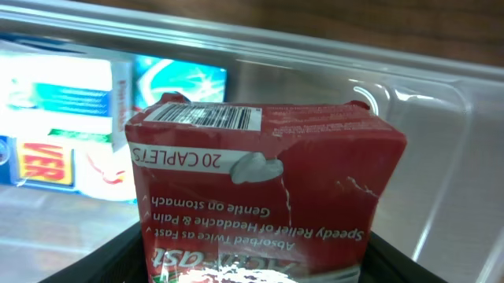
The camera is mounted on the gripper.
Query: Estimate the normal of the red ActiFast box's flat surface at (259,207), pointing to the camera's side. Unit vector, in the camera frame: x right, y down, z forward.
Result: [-0.04, 0.27, -0.96]
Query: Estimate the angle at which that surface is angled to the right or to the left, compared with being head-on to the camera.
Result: left by 1°
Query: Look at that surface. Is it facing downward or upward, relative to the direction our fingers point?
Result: up
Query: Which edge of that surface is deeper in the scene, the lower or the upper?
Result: lower
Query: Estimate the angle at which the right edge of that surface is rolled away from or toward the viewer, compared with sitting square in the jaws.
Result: toward by 2°
